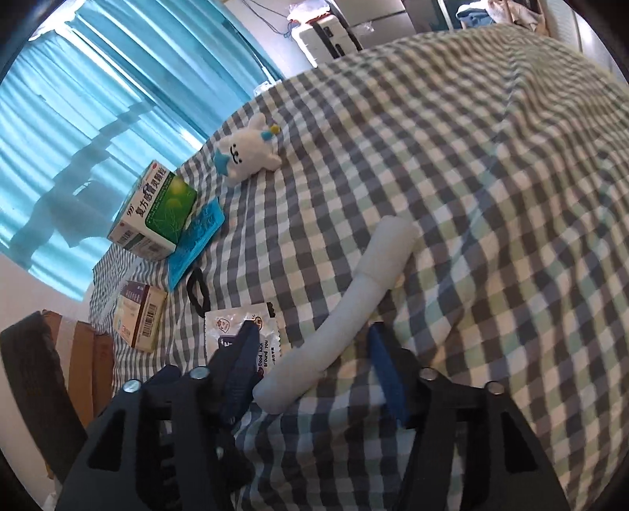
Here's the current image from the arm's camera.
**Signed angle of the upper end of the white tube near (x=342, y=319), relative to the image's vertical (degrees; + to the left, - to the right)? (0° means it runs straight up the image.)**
-37

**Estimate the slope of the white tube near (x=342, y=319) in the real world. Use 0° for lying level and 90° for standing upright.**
4°

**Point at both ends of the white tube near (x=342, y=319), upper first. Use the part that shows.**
(x=410, y=219) and (x=266, y=413)

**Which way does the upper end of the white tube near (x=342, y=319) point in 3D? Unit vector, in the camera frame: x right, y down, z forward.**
x=0.59, y=-0.80, z=0.11

